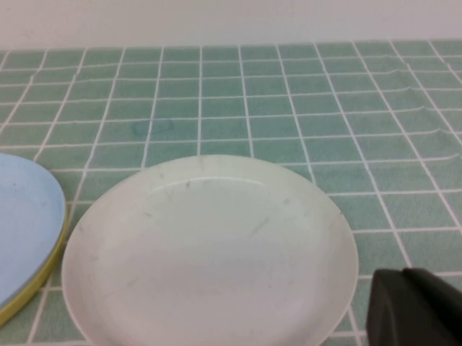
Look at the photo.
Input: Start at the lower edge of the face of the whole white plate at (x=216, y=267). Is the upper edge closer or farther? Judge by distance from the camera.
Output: farther
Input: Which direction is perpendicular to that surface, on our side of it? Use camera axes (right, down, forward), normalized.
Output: (0.01, -0.75, -0.66)
